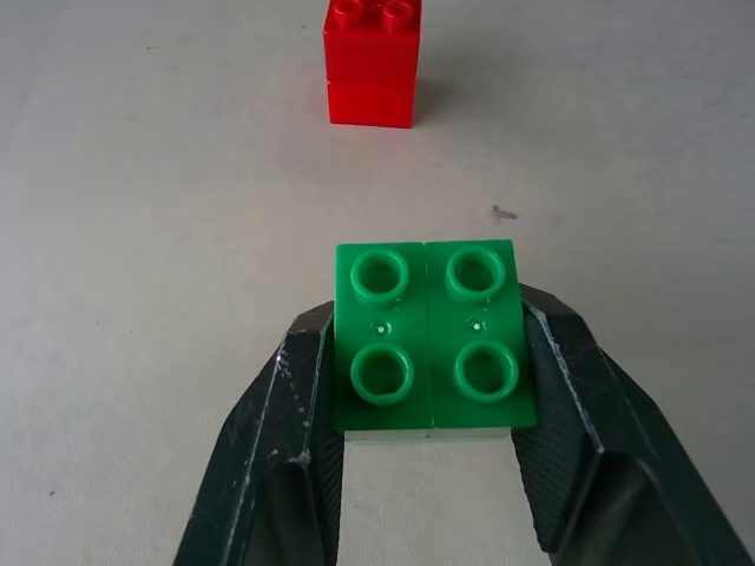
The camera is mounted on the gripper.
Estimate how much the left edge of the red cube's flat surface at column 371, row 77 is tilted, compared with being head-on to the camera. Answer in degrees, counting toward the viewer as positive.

-2

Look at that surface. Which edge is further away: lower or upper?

lower

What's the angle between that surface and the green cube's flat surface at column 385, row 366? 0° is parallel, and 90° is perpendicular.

76°

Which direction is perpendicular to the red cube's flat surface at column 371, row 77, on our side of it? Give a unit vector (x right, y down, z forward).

x=-0.02, y=0.83, z=-0.56

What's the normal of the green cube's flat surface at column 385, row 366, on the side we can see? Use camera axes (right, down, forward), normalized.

x=-0.10, y=-0.34, z=-0.94

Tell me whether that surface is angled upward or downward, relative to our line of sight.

up

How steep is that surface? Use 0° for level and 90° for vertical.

10°

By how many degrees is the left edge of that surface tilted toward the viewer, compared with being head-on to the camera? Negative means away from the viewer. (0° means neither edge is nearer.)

-5

